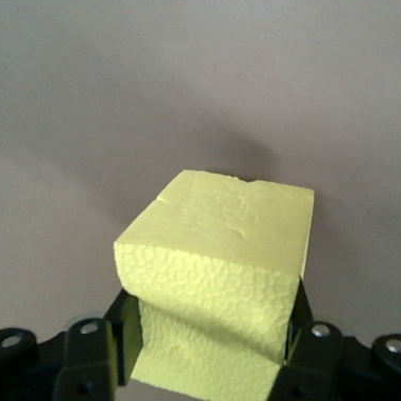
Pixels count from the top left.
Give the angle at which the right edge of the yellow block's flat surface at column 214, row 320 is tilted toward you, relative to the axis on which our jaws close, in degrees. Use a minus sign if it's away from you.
13

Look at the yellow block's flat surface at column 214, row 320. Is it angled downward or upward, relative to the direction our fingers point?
downward

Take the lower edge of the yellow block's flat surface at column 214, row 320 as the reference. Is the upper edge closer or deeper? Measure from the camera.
closer

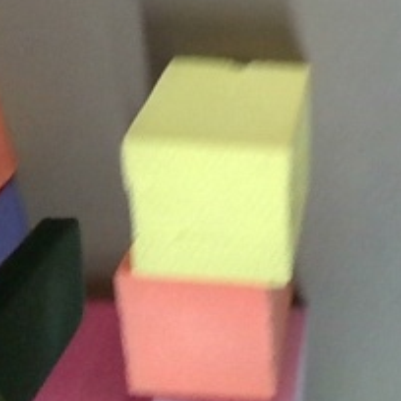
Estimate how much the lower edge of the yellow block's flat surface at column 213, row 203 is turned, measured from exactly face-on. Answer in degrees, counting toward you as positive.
-35

